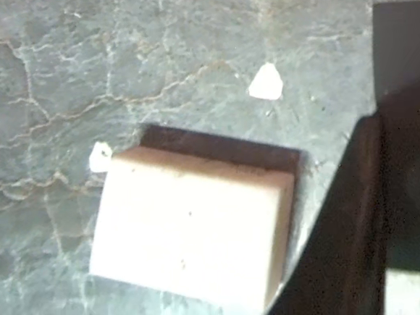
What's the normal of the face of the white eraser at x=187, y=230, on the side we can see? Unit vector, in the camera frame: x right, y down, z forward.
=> x=-0.50, y=0.26, z=-0.83
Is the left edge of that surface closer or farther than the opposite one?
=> Farther.
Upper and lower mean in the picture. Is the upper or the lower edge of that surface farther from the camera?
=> Lower.
